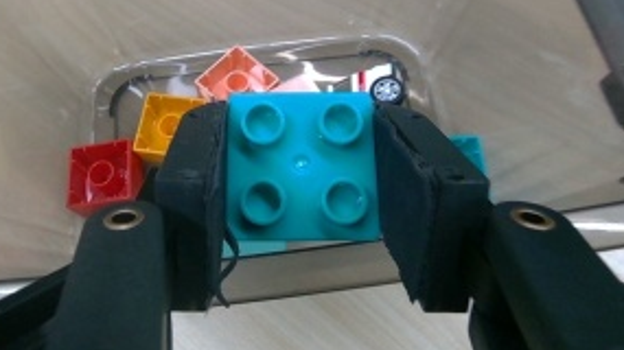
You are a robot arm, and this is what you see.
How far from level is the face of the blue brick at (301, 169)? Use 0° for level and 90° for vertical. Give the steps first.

Normal (right, down, forward): [0.01, -0.09, -1.00]
Up: [0.09, -0.28, -0.96]
Result: 12 degrees.

